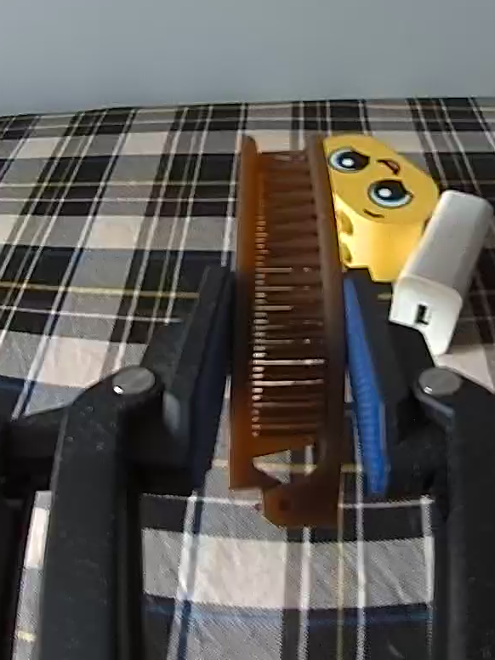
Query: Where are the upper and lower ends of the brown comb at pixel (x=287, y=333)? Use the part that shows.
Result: (x=290, y=137) and (x=284, y=526)
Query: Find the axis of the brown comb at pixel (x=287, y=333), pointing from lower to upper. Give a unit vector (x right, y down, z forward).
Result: (0.05, -0.95, 0.30)
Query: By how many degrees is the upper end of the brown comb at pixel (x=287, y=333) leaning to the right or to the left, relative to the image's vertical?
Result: To the right by 1 deg
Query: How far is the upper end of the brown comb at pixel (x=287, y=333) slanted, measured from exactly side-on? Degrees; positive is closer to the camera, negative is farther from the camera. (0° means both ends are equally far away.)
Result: -20
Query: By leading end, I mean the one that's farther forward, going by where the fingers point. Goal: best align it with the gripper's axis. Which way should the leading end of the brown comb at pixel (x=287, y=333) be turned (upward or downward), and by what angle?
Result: Turn it downward by 38 deg
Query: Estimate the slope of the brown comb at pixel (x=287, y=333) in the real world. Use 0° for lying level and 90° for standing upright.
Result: 18 deg
